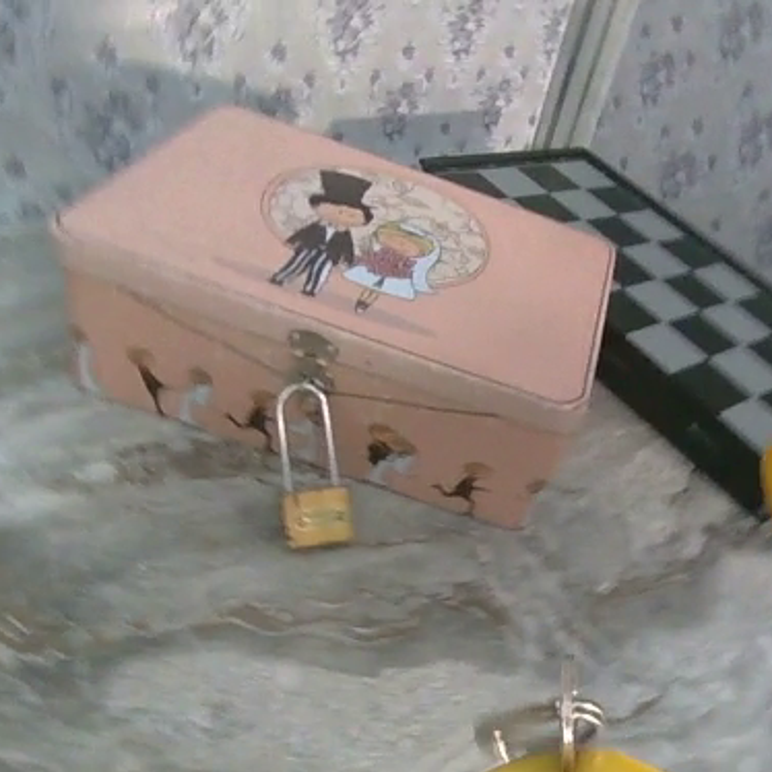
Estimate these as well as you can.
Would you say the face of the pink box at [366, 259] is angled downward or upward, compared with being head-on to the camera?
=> Up
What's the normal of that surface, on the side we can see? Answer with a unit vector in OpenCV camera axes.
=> (0.17, -0.76, -0.63)
